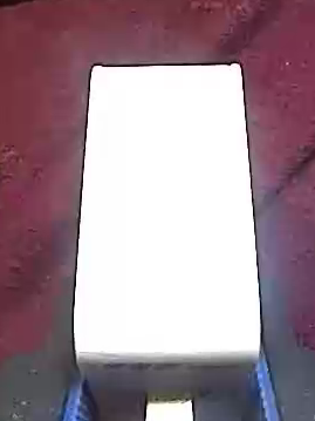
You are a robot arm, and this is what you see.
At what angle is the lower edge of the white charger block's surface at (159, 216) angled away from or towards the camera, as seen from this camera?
towards by 30°
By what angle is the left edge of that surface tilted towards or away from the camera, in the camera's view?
away by 3°
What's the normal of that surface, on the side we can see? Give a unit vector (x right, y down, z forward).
(-0.05, -0.50, -0.86)
